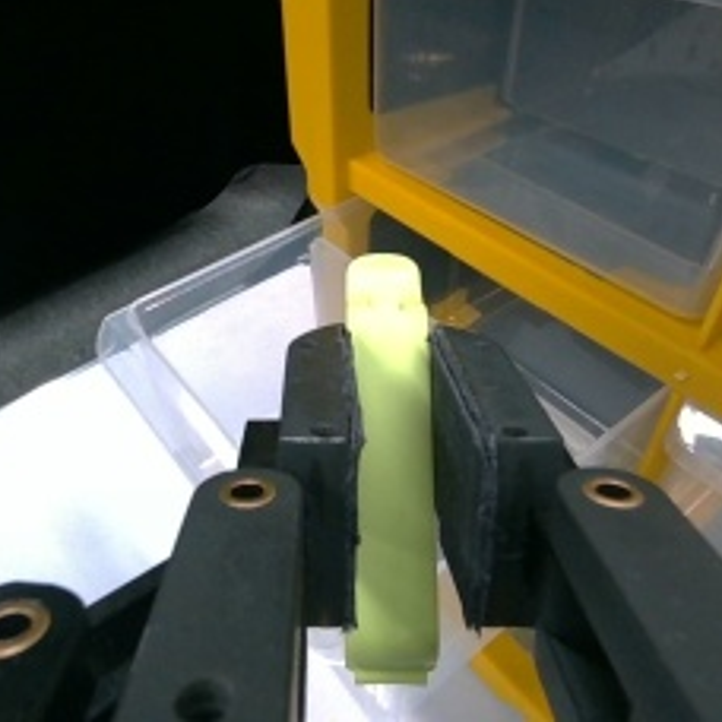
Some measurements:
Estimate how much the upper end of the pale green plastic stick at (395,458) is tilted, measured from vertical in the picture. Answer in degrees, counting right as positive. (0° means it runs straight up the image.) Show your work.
Ends: upper (387,254); lower (403,682)
Result: -2
